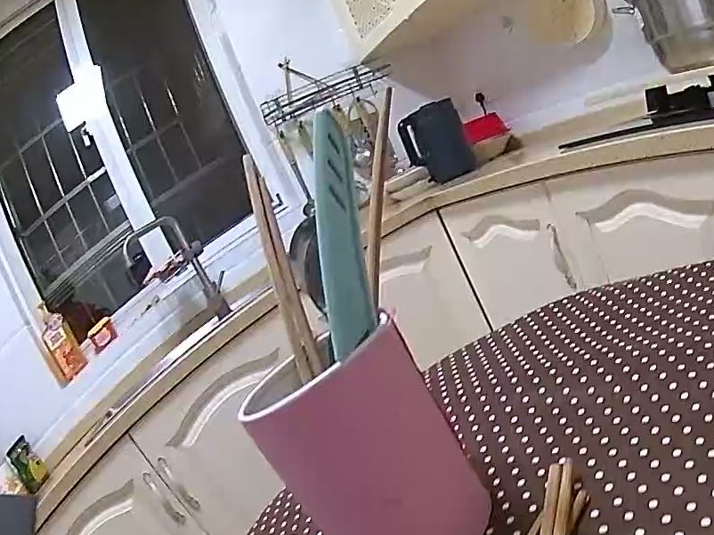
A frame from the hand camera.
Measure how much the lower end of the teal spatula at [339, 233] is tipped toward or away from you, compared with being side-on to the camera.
0°
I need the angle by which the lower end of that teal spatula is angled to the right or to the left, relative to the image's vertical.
right by 6°
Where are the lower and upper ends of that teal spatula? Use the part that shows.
[358, 358] and [329, 110]
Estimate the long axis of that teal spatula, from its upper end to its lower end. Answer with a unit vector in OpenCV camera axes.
[0.17, 0.98, 0.06]
